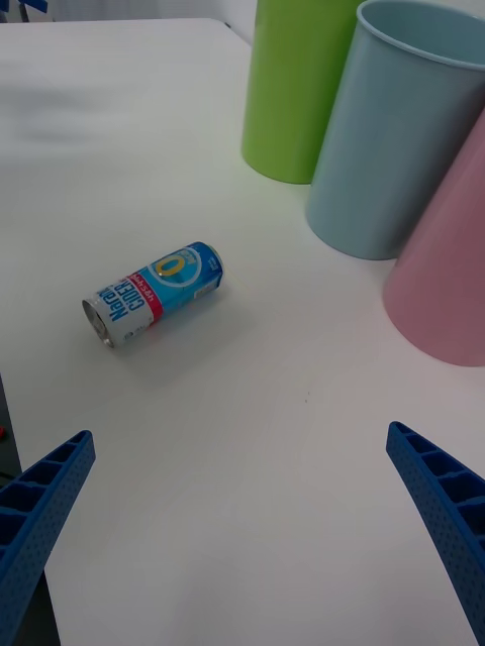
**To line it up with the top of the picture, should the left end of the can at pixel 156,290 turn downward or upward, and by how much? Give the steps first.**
Ends: left 92,327; right 218,255
Result: turn it 30 degrees up

